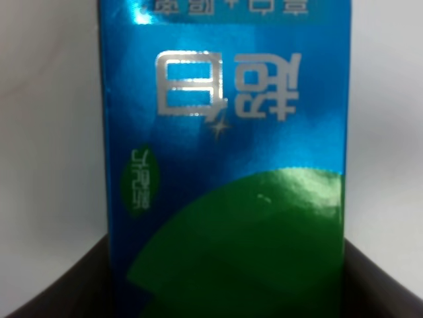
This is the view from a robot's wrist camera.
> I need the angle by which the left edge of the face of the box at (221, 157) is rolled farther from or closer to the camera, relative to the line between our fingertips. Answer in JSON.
{"direction": "none", "degrees": 0}
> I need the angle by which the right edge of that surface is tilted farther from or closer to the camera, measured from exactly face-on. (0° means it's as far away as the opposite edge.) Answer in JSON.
{"direction": "farther", "degrees": 3}
